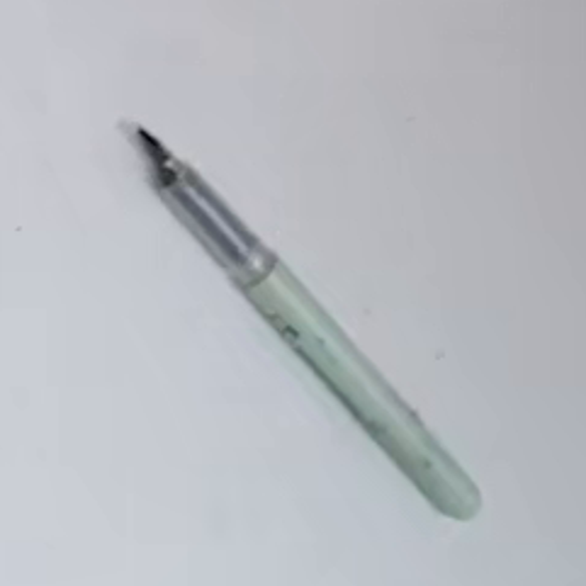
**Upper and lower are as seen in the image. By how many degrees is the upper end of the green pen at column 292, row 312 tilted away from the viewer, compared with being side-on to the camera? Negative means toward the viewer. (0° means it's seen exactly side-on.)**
-24

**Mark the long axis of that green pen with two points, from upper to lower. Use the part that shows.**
column 131, row 131 and column 472, row 514

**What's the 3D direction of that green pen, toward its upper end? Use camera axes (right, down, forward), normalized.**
[-0.63, -0.67, -0.39]

